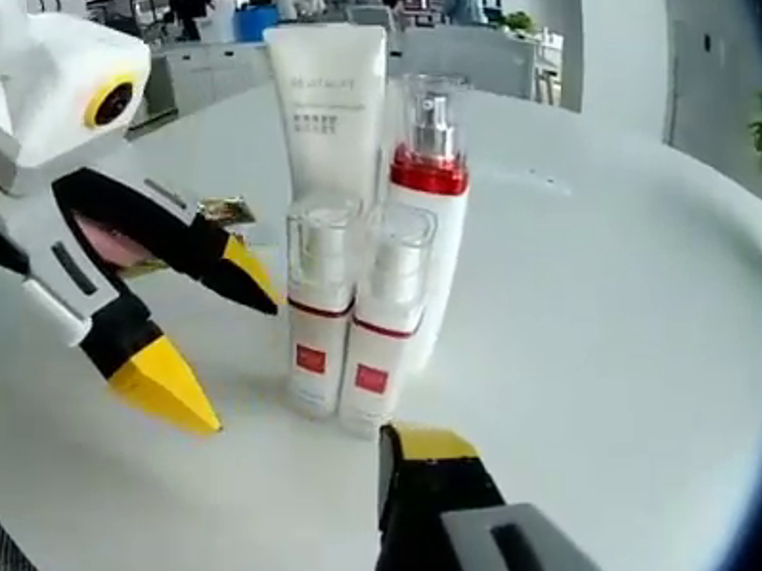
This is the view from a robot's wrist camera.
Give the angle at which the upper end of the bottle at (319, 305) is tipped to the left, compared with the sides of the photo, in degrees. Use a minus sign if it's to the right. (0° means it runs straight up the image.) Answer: -4
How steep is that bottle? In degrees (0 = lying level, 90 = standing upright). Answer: 84 deg
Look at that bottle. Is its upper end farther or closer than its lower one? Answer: closer
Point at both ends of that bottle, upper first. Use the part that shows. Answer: (323, 194) and (307, 416)
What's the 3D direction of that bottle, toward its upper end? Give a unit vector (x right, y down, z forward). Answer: [0.12, -0.85, -0.52]
